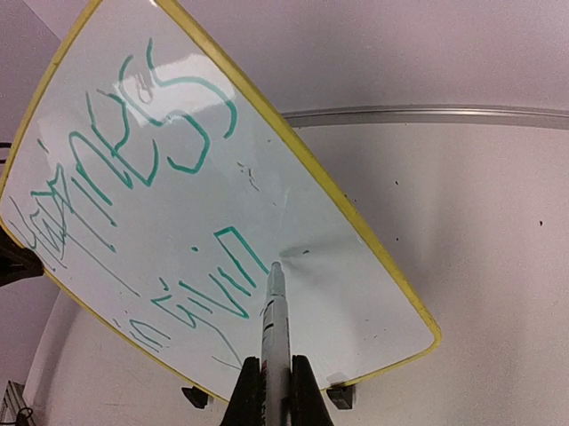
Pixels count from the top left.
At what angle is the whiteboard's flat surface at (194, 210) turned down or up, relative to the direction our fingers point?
4 degrees down.
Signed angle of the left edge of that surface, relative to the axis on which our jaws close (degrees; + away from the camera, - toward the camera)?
5
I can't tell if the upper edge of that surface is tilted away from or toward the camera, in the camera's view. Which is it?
Toward the camera.
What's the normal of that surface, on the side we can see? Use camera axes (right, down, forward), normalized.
x=-0.06, y=0.50, z=-0.86
